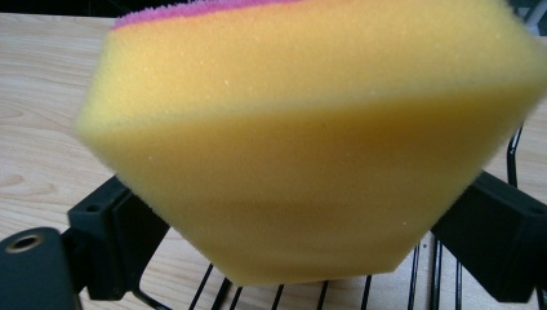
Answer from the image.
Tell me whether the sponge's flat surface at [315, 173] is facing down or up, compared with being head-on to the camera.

down

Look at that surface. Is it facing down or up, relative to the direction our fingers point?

down

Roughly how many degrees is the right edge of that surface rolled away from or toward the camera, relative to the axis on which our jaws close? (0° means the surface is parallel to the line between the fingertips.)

away by 3 degrees

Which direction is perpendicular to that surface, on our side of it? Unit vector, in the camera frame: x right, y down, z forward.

(0.05, 0.79, -0.61)

